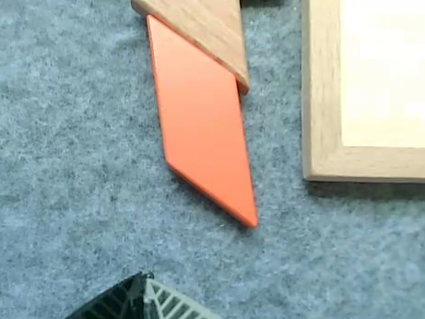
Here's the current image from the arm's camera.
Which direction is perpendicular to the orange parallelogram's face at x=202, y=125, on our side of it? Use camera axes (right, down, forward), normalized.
(0.08, -0.22, -0.97)
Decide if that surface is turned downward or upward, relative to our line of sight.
Up
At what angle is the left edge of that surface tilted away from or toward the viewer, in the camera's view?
Toward by 4 deg
